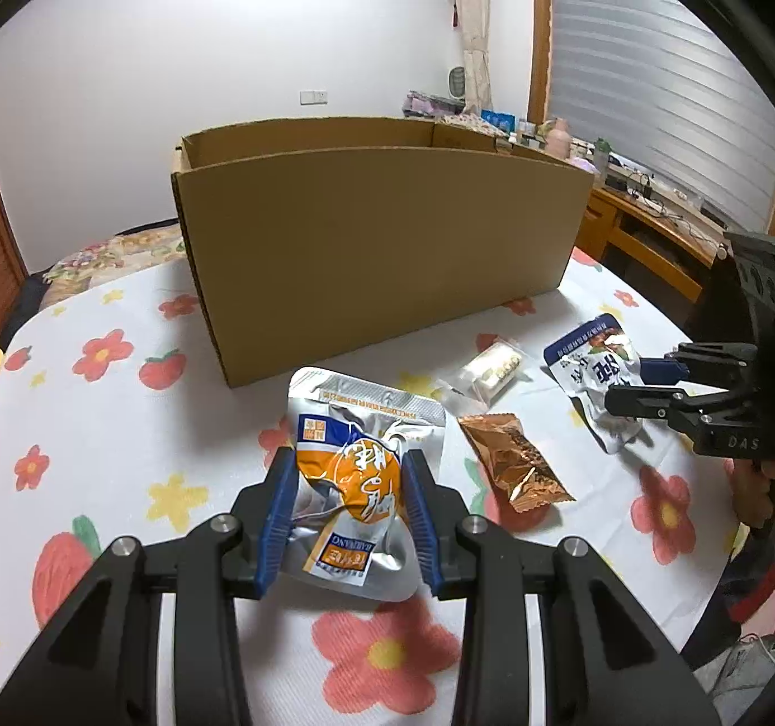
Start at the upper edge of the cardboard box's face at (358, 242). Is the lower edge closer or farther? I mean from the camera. farther
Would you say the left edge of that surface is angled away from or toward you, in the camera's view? toward me
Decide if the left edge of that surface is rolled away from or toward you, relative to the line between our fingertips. toward me
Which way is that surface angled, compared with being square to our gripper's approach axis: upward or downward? downward
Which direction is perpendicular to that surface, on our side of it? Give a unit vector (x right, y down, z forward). x=0.50, y=0.67, z=-0.55
